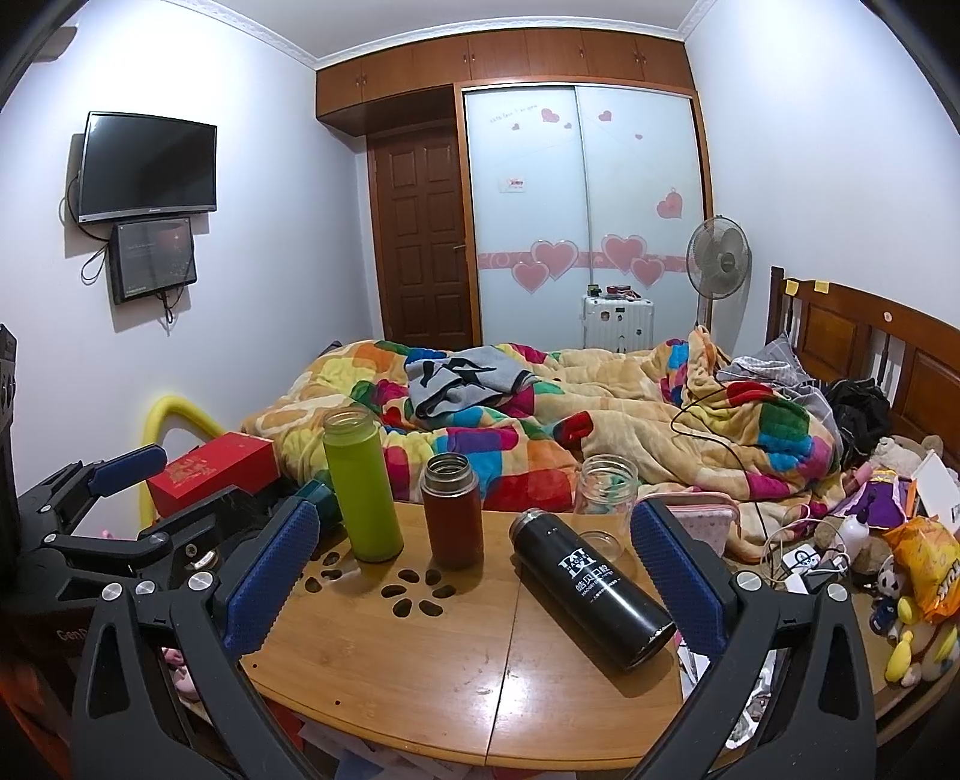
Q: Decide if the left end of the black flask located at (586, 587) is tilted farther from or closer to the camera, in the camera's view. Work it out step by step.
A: Ends: left (516, 518); right (657, 653)
Axis, right to left (right, down, forward): [-0.46, -0.28, 0.84]
Result: farther from the camera
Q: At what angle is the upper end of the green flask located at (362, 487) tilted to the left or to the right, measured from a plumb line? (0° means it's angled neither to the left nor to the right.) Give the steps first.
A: Ends: upper (343, 411); lower (384, 562)
Axis, lower to upper (right, down, forward): [-0.09, -0.95, -0.31]
Up: [-0.04, -0.95, -0.30]
Result: to the left by 3 degrees
